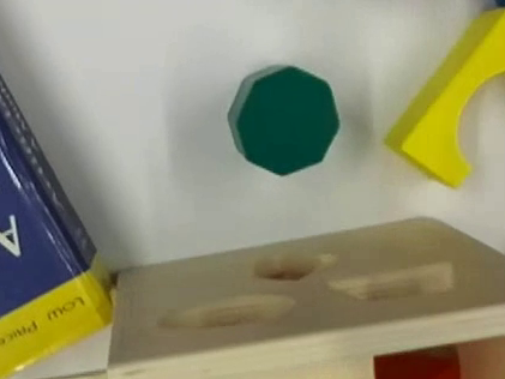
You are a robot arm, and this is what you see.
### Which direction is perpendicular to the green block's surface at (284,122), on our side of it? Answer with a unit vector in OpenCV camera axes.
(0.06, 0.11, -0.99)

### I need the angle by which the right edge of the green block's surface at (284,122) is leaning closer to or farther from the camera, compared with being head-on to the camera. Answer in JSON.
{"direction": "farther", "degrees": 5}

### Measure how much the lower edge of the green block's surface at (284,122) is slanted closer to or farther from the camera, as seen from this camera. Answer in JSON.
{"direction": "farther", "degrees": 2}

